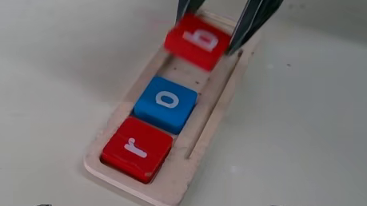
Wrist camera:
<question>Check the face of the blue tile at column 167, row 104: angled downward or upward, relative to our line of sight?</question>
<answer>Upward.</answer>
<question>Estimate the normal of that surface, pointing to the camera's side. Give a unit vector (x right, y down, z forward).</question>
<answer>[0.23, -0.61, -0.76]</answer>
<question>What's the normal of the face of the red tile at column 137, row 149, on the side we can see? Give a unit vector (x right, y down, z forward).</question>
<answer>[0.25, -0.63, -0.73]</answer>
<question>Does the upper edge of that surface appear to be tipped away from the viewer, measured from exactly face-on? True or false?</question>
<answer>True.</answer>
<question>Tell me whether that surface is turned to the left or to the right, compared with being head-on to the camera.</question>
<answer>To the right.</answer>
